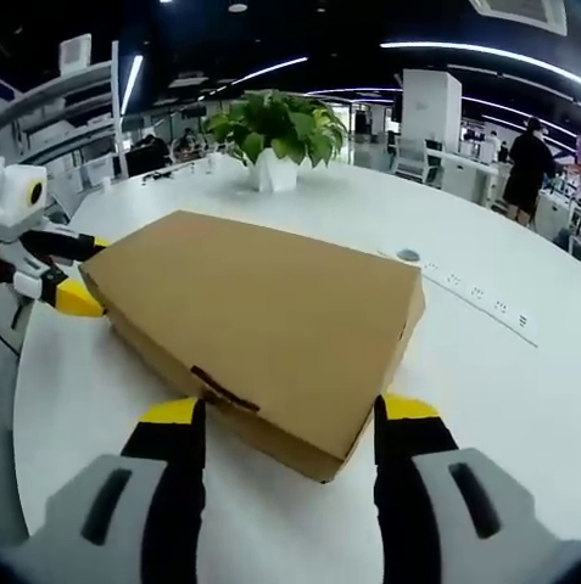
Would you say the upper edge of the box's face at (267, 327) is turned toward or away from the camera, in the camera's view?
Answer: away
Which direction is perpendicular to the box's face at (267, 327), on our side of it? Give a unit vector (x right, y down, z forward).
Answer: (-0.04, -0.79, -0.61)
